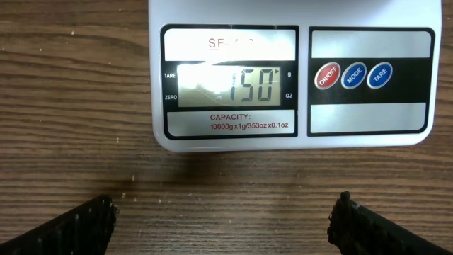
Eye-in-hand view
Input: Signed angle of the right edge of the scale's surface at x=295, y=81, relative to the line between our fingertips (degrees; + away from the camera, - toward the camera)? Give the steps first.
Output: Normal (right, down, forward): [0.07, 0.09, -0.99]
Line between the fingertips: [1.00, 0.01, 0.00]
Result: 4
